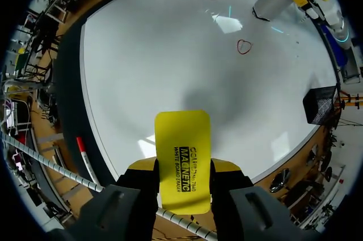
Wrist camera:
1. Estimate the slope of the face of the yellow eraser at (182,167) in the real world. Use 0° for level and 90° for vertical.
13°
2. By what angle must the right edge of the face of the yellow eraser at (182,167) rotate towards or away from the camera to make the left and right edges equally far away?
0°
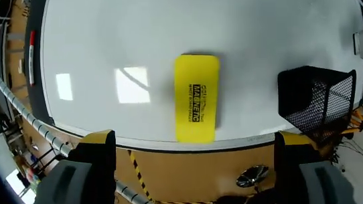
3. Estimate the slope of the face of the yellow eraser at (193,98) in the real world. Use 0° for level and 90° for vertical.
2°
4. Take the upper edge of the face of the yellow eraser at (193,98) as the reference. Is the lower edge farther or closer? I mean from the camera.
farther
